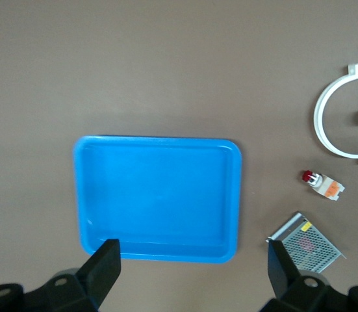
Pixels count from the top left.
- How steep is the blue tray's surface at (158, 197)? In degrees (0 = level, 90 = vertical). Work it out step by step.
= Normal (right, down, forward): (-0.14, 0.18, -0.97)
Up: (-0.14, 0.17, -0.97)
Result: 0°.
